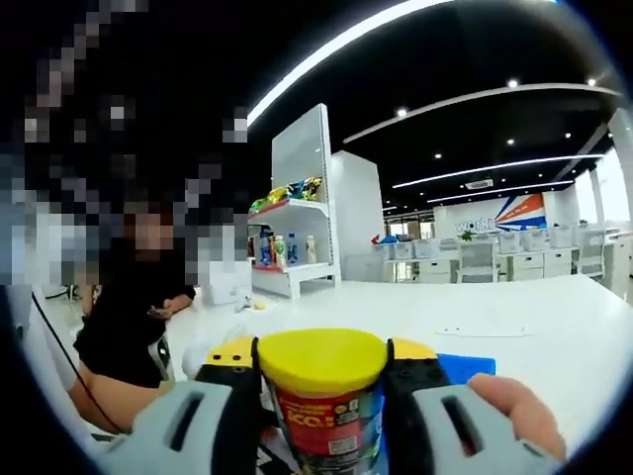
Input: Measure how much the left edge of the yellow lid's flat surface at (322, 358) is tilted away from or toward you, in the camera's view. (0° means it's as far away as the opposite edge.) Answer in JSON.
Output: {"direction": "toward", "degrees": 6}
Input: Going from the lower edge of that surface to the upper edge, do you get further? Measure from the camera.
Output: yes
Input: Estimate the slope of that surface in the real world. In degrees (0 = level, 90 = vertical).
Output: 10°
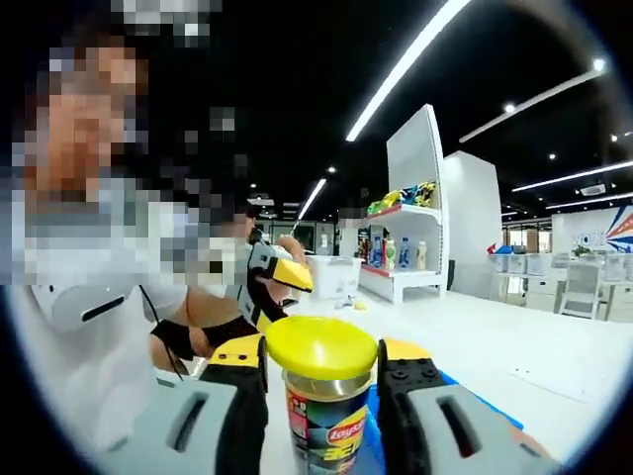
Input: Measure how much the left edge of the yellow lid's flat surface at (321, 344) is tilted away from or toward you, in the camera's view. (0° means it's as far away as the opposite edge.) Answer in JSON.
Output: {"direction": "toward", "degrees": 7}
